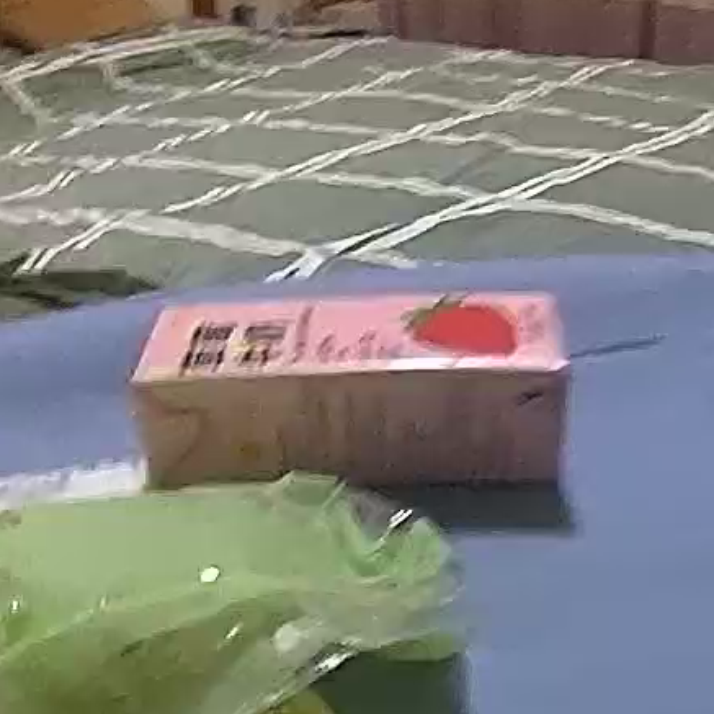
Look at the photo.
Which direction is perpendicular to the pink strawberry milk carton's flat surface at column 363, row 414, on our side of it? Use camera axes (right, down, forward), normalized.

x=-0.04, y=0.38, z=-0.92

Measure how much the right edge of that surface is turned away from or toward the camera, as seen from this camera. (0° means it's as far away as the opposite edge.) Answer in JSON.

{"direction": "toward", "degrees": 2}

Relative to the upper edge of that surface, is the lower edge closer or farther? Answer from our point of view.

farther

